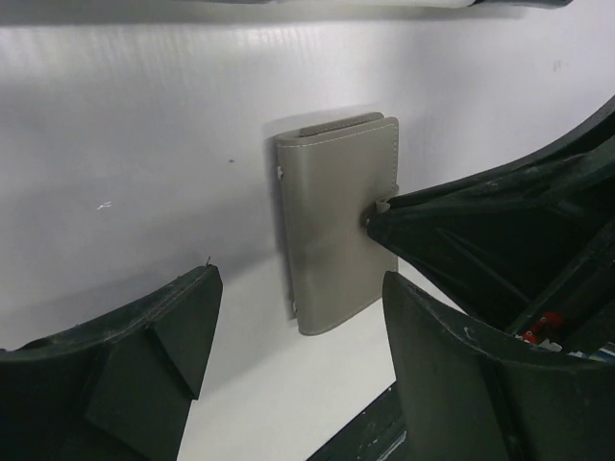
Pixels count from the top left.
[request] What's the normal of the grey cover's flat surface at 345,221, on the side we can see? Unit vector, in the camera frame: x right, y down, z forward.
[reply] (0.58, 0.26, -0.77)
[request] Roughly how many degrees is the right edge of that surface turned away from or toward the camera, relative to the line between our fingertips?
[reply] 37° away
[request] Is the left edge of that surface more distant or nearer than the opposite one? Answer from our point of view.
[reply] nearer
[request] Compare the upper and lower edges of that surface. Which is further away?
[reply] lower
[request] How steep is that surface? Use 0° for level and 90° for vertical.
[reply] 3°
